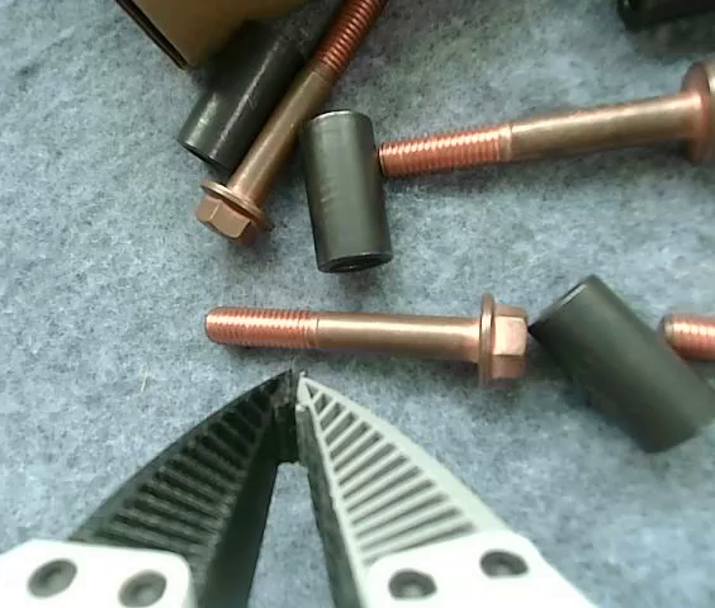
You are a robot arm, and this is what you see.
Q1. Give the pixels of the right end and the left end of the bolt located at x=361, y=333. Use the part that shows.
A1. x=526, y=344 and x=204, y=322

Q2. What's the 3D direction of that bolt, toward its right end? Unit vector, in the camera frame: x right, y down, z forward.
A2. [0.97, 0.05, -0.24]

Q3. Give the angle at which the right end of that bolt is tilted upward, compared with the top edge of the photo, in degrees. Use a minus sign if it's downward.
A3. -4

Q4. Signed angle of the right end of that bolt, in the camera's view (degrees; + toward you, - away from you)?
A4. 14

